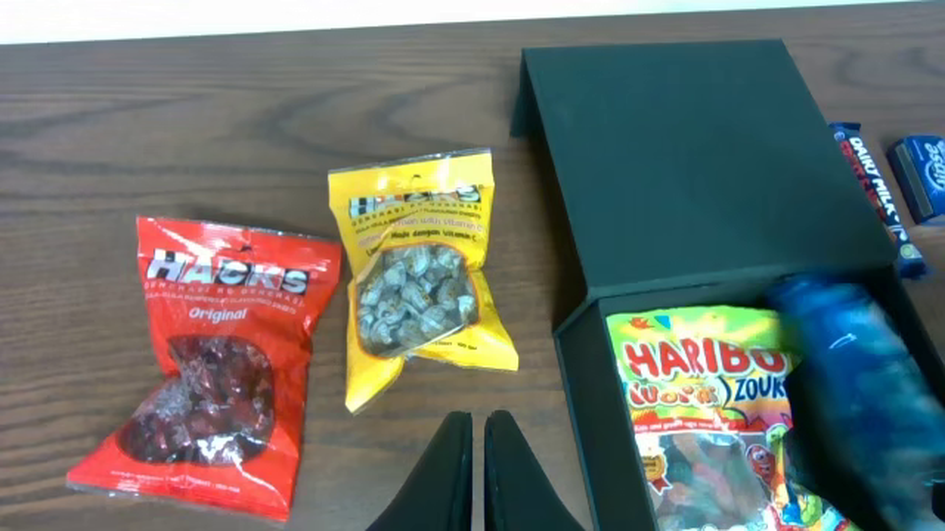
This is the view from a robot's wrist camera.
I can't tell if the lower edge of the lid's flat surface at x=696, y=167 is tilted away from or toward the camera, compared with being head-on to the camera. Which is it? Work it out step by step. Normal (right, down, forward): (0.09, -0.39, -0.92)
Result: toward the camera
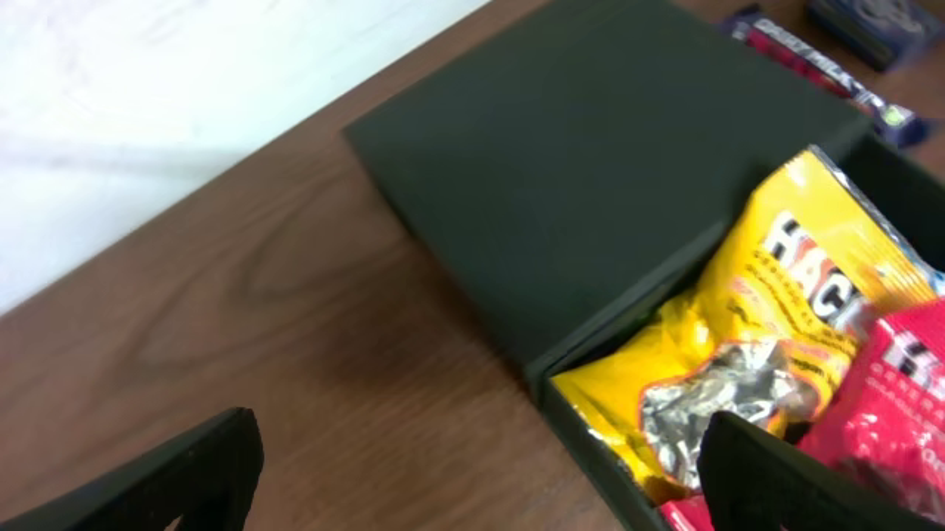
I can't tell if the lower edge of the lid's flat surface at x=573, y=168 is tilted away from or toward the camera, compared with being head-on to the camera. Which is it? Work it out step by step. Normal (right, down, forward): (-0.18, -0.44, -0.88)
Result: toward the camera
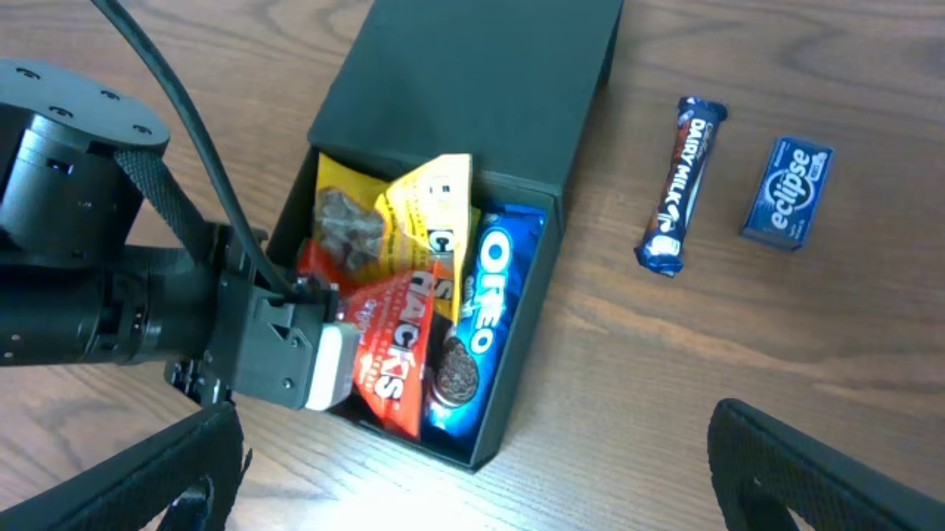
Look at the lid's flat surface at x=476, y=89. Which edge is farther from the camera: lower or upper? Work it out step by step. Normal (right, down, forward): (-0.20, -0.31, -0.93)
Result: the upper edge
